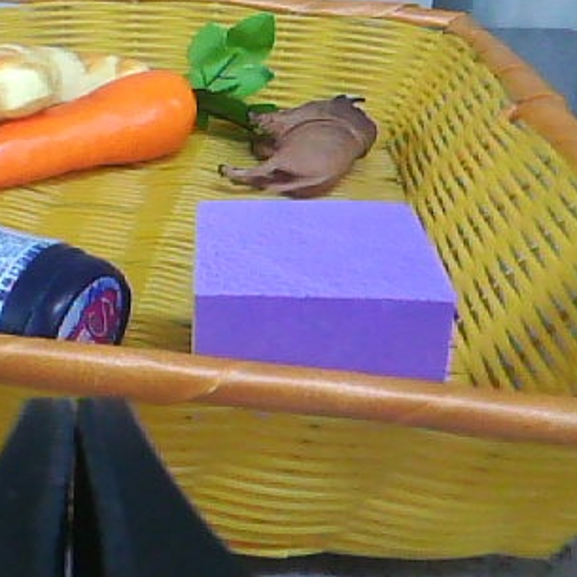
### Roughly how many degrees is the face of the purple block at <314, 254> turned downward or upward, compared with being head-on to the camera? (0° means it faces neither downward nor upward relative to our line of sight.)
63° up

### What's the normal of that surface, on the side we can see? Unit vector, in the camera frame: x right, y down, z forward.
(0.06, -0.87, -0.49)

